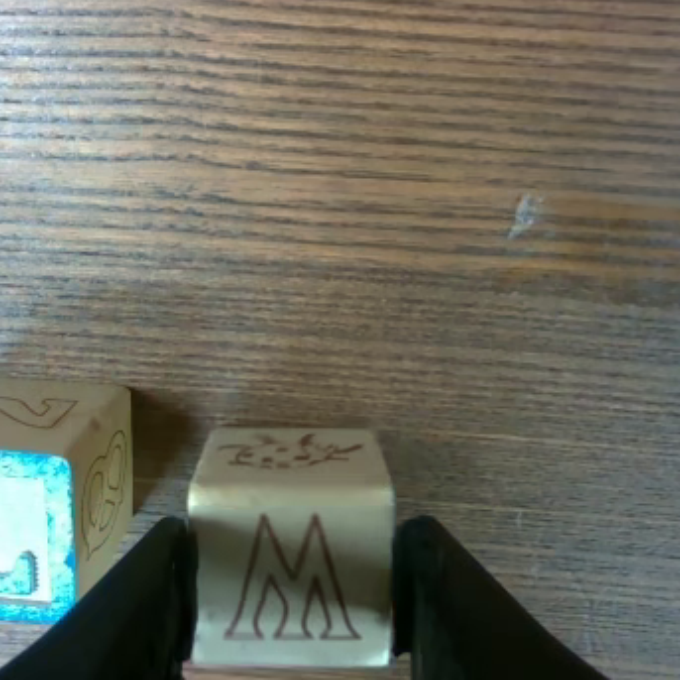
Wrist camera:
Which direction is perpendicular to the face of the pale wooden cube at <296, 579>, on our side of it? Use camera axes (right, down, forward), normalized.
(0.05, 0.11, -0.99)
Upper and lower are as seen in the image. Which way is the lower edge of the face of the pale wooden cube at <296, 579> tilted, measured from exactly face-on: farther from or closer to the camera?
farther
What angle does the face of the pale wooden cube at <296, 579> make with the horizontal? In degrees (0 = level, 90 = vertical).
10°
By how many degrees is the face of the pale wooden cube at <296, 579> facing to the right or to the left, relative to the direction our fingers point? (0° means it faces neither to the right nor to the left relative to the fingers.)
0°
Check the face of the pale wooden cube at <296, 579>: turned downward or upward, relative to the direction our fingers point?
up
